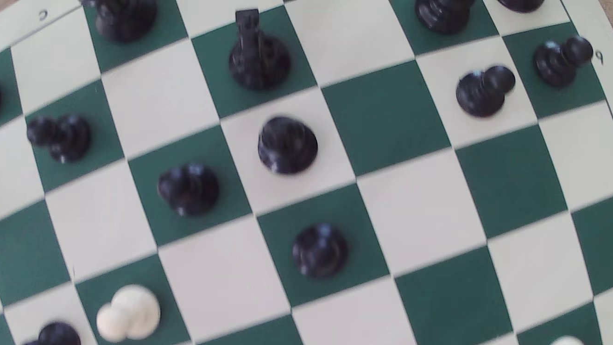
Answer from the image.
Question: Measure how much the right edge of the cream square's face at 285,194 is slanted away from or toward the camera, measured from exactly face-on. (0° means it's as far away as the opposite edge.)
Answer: 4° toward the camera.

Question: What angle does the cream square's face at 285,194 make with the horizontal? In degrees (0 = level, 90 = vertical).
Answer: 0°.

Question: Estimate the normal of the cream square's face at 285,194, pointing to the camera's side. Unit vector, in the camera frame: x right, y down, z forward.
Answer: [-0.03, -0.08, -1.00]

